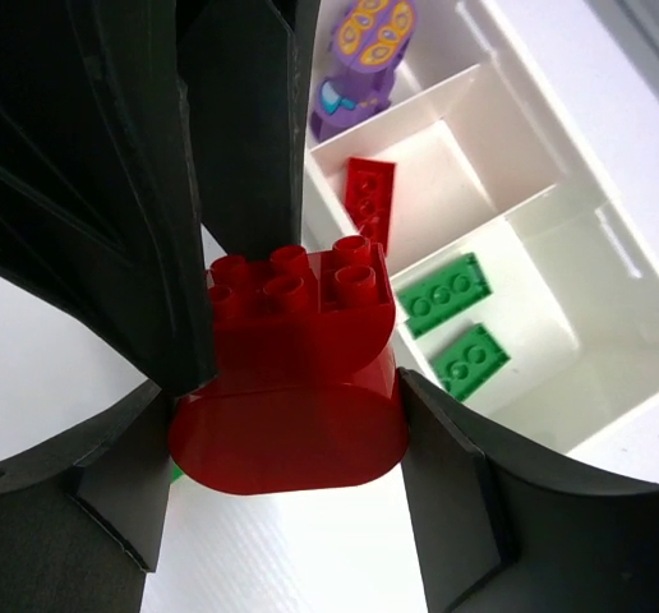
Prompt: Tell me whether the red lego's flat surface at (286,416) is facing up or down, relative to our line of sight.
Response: down

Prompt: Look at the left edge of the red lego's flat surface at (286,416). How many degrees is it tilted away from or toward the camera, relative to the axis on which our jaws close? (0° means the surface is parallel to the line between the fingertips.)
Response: away from the camera by 2°

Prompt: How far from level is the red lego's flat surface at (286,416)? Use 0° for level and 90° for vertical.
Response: 38°

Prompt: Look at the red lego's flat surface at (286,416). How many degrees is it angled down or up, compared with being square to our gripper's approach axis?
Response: up by 18°

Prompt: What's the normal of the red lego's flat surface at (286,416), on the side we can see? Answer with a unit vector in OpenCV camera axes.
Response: [0.03, 0.50, -0.87]

